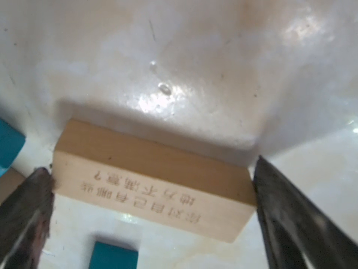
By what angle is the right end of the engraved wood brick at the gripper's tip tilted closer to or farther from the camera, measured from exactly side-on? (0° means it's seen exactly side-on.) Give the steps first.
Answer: Ends: right (x=256, y=216); left (x=53, y=151)
Axis, left to right (right, down, forward): x=0.95, y=0.25, z=0.18
Result: 8 degrees farther from the camera
